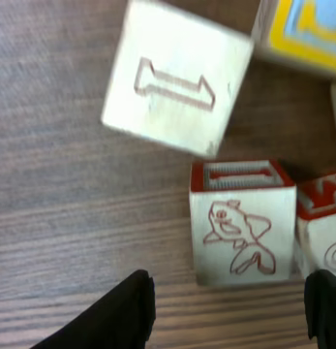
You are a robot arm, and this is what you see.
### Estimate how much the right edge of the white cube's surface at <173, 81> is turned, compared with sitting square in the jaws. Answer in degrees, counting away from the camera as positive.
6

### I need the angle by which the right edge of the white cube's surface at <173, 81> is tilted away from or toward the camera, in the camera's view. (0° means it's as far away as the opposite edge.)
Toward the camera by 5°.

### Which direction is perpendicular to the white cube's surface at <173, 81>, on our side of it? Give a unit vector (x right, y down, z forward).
x=-0.09, y=0.31, z=-0.95

